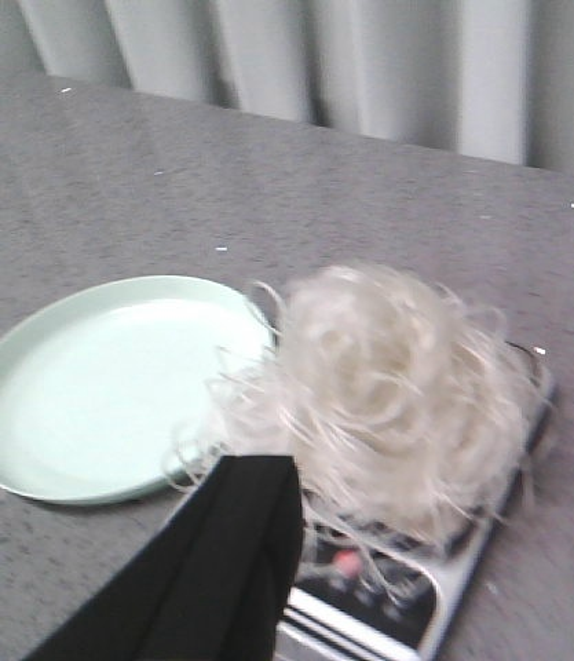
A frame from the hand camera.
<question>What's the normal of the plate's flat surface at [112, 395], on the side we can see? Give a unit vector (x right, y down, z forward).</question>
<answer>[-0.16, -0.73, -0.66]</answer>
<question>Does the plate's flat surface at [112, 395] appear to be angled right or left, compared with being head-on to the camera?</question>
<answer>left</answer>
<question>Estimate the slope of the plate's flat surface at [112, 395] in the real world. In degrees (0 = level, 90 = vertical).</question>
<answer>1 degree</answer>
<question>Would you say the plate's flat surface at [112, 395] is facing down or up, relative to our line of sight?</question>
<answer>up</answer>
